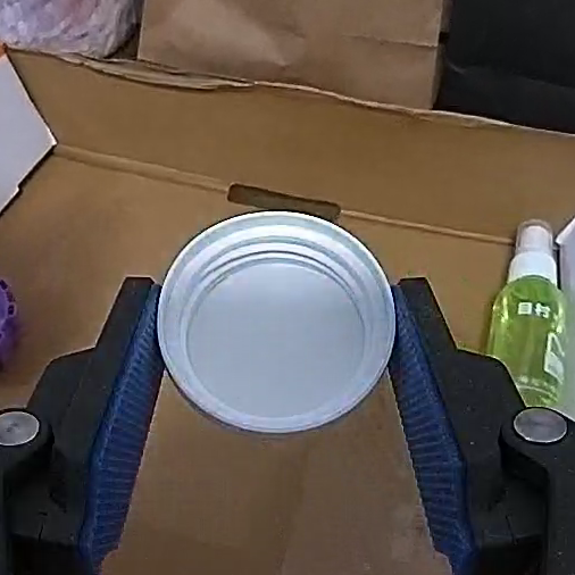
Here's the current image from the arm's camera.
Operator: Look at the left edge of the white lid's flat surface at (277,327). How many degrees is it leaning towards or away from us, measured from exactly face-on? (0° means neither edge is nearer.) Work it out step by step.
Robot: Normal (right, down, forward): x=-0.05, y=-0.41, z=-0.91
Result: 4 degrees away from us
